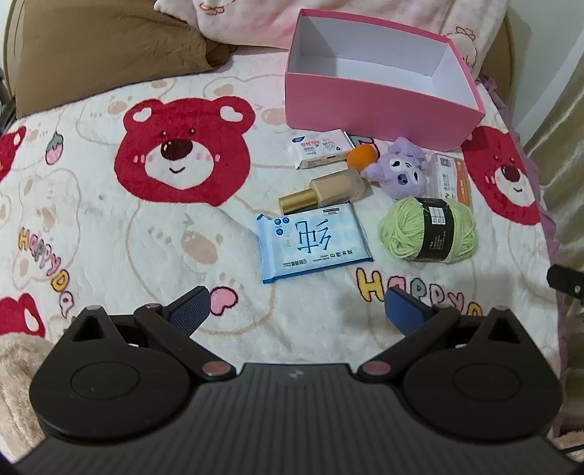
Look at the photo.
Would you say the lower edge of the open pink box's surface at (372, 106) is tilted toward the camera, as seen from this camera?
no
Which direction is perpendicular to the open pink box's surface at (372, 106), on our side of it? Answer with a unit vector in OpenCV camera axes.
(-0.10, 0.93, -0.34)
